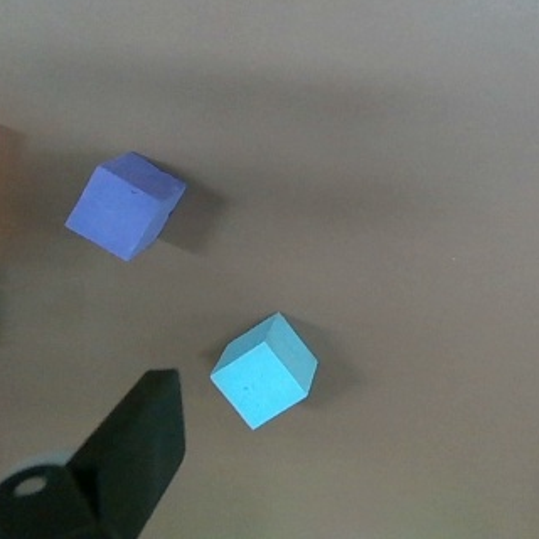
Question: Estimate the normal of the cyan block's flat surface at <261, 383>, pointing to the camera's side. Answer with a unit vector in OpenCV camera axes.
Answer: [-0.21, 0.36, -0.91]

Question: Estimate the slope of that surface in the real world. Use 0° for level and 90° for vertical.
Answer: 2°.

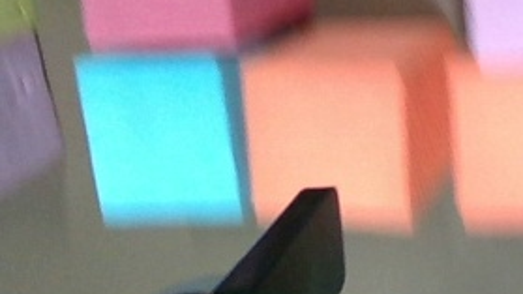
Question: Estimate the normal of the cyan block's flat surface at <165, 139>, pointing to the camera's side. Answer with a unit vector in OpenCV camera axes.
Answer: [-0.50, 0.36, -0.78]

